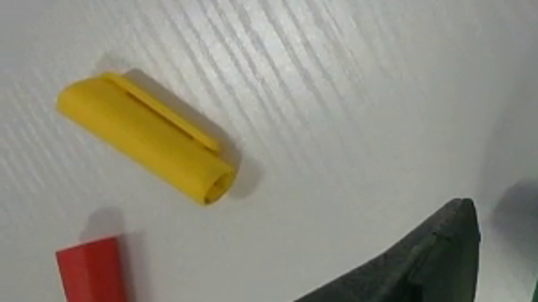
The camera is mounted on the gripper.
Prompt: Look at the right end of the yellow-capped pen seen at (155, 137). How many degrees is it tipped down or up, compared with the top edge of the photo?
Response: Down by 36 degrees

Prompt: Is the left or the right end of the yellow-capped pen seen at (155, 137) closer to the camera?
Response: The right end

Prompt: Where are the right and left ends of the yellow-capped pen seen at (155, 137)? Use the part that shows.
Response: (227, 190) and (75, 79)

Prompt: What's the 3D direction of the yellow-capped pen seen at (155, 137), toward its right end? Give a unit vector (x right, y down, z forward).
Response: [0.74, 0.58, -0.33]

